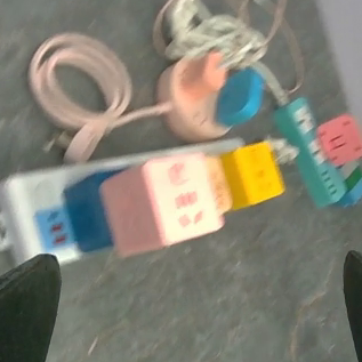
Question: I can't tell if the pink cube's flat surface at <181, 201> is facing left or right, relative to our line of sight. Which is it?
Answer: Right

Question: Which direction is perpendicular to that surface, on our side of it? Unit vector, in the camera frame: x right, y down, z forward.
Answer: x=0.64, y=-0.25, z=-0.73

